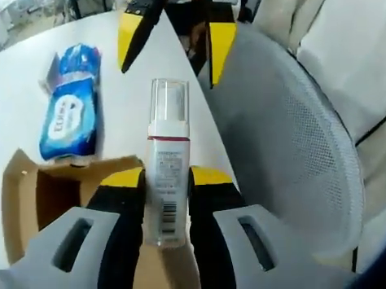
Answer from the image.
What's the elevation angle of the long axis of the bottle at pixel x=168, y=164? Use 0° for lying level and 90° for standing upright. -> 16°
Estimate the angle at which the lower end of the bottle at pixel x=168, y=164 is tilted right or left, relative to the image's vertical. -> Left by 1°
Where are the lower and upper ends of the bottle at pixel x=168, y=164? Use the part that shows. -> x=165, y=247 and x=169, y=79
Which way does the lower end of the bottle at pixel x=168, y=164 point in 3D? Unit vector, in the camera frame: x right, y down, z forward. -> (0.02, 0.99, -0.12)
